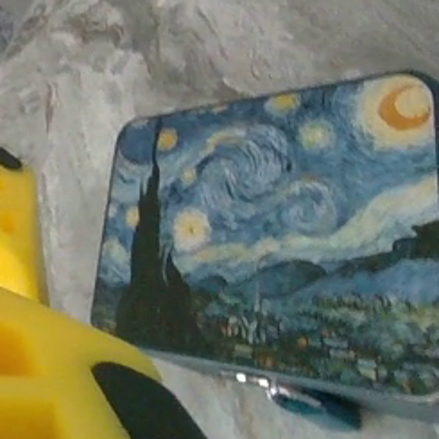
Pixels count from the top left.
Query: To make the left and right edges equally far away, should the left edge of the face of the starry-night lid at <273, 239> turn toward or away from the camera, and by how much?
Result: Turn it 35° toward the camera
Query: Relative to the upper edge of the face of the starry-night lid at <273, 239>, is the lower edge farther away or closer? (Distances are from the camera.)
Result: Closer
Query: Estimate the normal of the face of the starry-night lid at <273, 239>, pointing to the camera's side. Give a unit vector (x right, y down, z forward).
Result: [-0.60, -0.28, -0.75]
